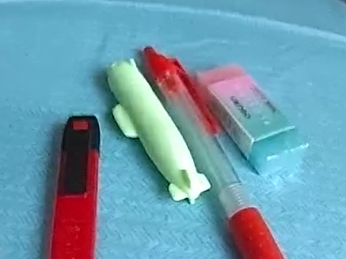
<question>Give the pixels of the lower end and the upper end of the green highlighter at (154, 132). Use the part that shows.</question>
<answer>(196, 199) and (110, 65)</answer>
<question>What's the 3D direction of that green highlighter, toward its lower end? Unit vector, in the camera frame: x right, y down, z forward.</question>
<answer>[0.45, 0.68, -0.58]</answer>
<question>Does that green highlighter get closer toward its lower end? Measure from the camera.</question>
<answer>Yes</answer>
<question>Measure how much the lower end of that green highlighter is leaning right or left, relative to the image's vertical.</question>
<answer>Right by 32 deg</answer>
